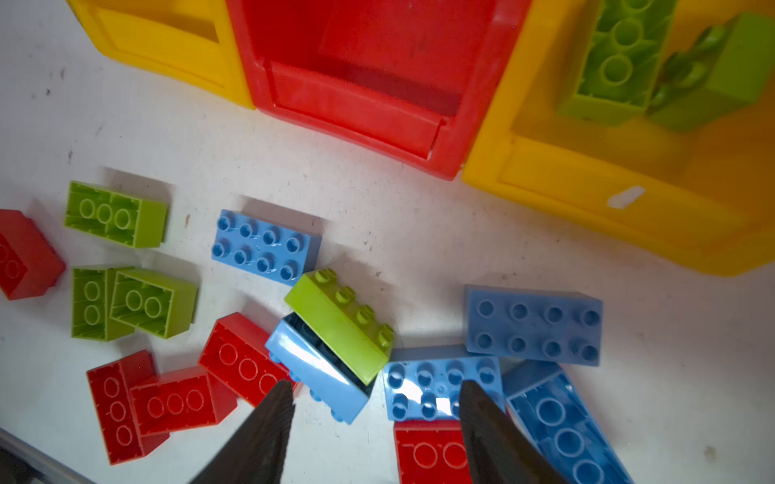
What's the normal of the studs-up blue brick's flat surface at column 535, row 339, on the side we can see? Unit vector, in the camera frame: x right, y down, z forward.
x=-0.18, y=0.01, z=-0.98

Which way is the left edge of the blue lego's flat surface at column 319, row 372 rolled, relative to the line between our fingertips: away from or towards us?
away from us

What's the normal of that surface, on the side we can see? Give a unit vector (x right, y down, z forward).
x=-0.14, y=0.03, z=-0.99

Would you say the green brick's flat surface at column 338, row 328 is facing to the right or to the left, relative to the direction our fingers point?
to the left

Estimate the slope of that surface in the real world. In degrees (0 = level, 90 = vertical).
2°

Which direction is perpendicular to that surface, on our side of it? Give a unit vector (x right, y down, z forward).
x=-0.12, y=-0.01, z=-0.99

